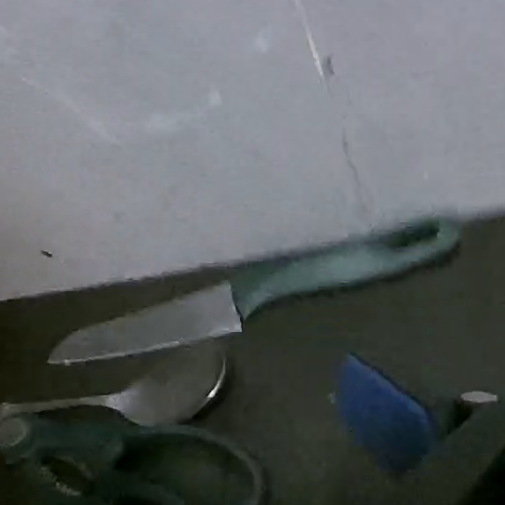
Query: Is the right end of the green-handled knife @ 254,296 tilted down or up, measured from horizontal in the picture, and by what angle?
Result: up by 18°
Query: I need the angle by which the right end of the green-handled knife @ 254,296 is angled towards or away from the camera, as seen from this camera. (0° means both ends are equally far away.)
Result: towards the camera by 11°
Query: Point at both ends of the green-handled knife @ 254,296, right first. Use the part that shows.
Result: 457,225 and 48,359
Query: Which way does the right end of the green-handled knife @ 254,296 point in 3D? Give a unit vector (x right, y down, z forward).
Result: (0.94, -0.32, -0.16)
